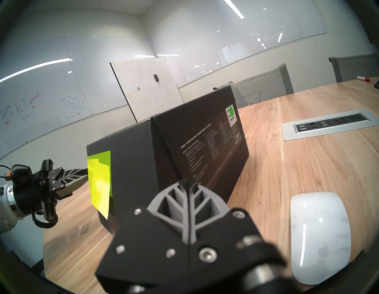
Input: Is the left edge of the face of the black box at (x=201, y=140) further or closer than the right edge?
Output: Closer.
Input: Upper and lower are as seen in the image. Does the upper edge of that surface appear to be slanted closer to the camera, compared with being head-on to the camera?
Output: Nope.
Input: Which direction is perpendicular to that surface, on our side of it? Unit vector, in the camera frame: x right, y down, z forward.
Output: (0.76, -0.10, -0.64)
